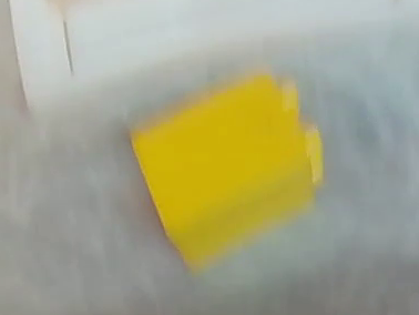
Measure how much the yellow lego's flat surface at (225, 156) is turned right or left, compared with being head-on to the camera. 11 deg left
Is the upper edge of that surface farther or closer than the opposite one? farther
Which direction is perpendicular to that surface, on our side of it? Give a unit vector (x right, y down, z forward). [-0.19, -0.43, -0.88]
